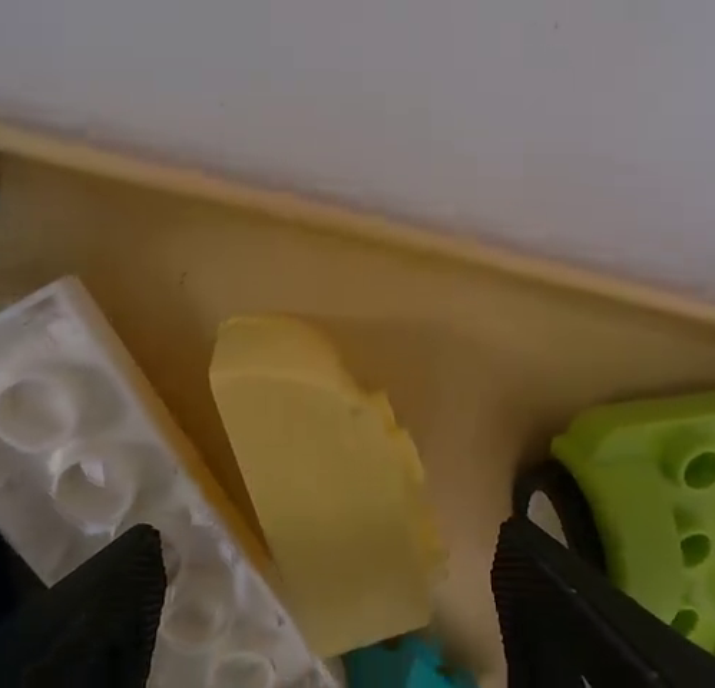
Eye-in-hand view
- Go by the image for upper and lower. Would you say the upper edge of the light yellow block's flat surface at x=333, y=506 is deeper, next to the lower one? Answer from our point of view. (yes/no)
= no
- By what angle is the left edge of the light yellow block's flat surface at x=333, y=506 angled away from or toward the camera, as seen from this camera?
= toward by 7°
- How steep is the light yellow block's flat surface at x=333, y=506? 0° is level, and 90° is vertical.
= 2°
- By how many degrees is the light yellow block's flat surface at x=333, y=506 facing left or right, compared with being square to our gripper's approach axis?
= right by 5°
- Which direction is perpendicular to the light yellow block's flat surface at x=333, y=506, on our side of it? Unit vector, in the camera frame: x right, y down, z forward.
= x=0.14, y=0.28, z=-0.95
